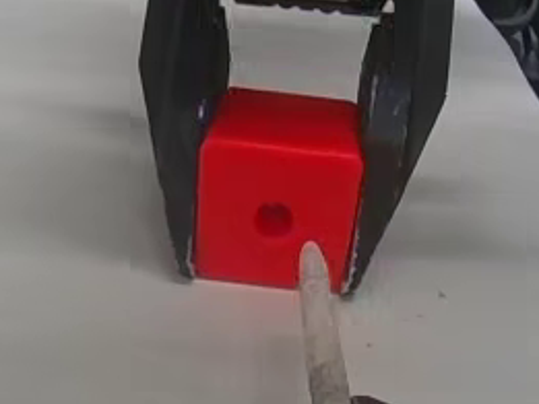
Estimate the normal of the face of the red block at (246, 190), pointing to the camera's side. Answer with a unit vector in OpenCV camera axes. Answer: x=-0.08, y=0.40, z=-0.91
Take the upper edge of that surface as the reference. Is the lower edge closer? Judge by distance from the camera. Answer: no
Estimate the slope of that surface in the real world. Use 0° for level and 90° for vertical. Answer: 87°
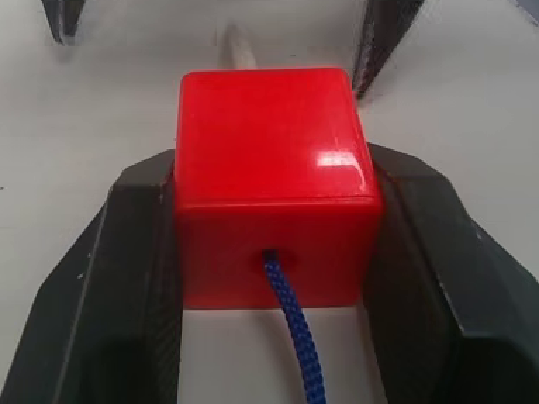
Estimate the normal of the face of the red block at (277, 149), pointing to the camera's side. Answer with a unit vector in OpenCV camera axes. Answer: x=0.02, y=-0.61, z=-0.79
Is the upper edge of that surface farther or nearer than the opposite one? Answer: farther
